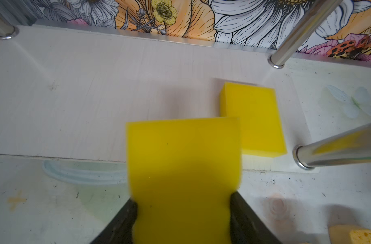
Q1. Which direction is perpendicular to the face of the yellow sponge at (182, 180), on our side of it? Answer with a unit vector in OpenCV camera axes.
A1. (0.07, -0.06, -1.00)

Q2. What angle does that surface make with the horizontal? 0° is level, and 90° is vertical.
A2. 20 degrees

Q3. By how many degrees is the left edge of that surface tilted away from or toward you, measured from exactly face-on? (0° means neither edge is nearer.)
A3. Toward by 3 degrees

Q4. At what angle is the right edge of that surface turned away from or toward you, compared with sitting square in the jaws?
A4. Away by 4 degrees

